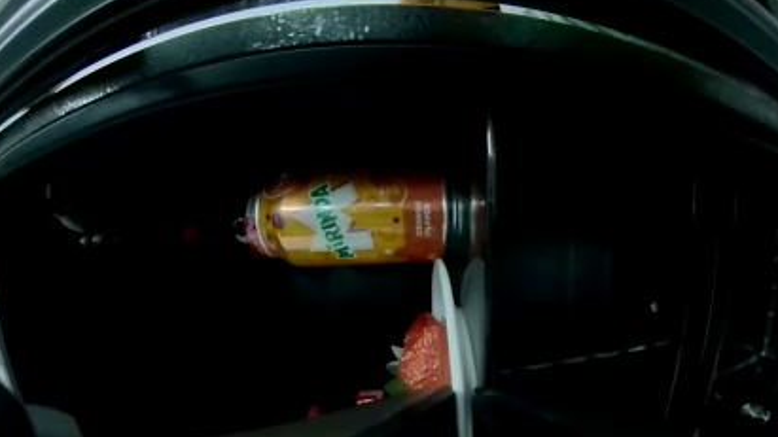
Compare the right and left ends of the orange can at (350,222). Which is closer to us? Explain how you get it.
Ends: right (449,219); left (242,226)
Axis, left to right (right, down, forward): (0.99, -0.02, -0.11)
Result: the right end

